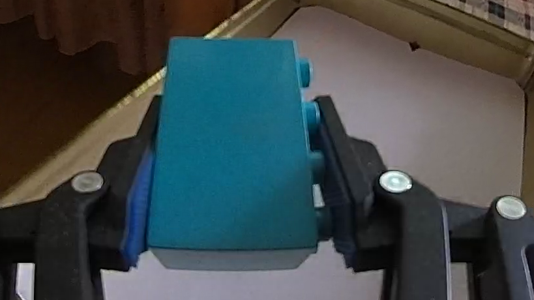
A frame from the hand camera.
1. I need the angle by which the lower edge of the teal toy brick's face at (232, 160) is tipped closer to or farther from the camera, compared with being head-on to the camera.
closer by 26°
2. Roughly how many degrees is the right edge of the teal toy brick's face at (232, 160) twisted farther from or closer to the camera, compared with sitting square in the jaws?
closer by 1°
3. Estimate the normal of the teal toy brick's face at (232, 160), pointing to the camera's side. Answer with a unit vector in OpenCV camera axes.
[0.05, -0.46, -0.89]
